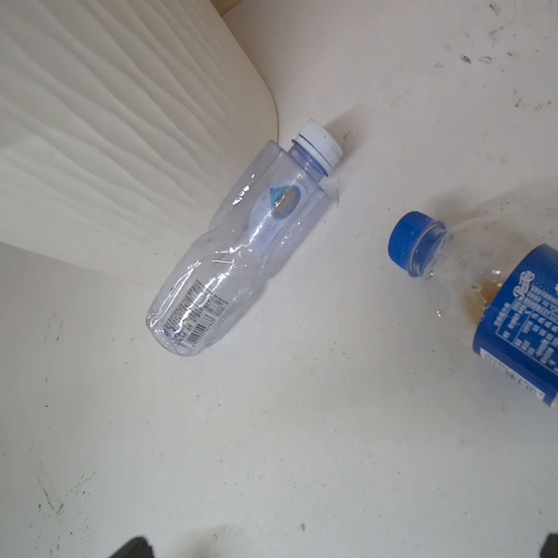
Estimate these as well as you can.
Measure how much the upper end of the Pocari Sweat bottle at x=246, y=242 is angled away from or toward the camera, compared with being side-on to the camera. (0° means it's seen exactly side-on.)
8° toward the camera
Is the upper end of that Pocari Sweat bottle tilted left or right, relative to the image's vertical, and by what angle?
38° right
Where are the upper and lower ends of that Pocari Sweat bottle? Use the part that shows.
x=329, y=134 and x=165, y=347
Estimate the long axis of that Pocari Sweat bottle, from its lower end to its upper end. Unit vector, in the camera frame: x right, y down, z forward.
x=0.64, y=-0.75, z=-0.14
